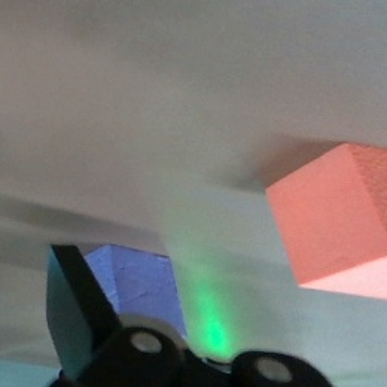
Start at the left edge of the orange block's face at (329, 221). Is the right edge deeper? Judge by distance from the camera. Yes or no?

No

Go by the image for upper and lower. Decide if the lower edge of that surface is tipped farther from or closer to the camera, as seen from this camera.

Closer to the camera

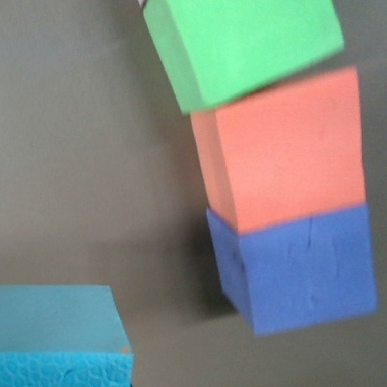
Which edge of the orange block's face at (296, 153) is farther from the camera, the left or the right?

The right edge

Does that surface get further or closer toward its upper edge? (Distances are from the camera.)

Closer

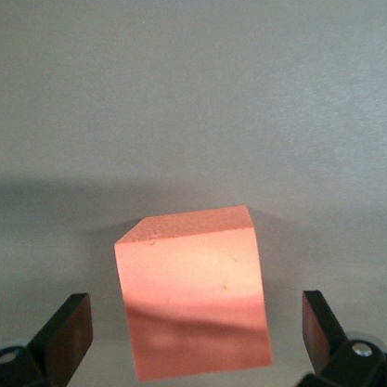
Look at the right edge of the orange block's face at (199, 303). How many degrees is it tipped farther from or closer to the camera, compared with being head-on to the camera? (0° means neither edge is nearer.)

Closer to the camera by 4 degrees

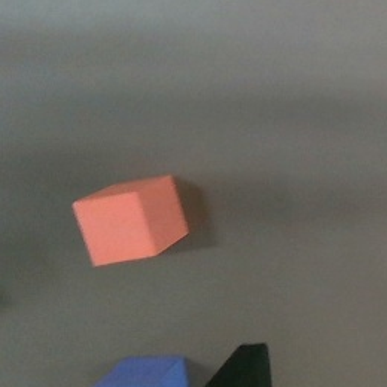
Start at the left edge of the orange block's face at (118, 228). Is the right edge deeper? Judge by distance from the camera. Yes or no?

No

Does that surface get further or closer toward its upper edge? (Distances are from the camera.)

Closer

